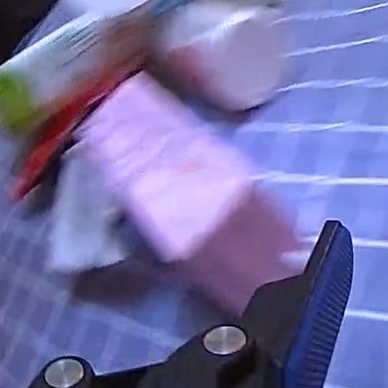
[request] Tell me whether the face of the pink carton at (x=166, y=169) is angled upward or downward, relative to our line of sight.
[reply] up
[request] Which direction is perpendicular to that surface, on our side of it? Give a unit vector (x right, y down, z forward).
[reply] [-0.55, -0.57, -0.61]
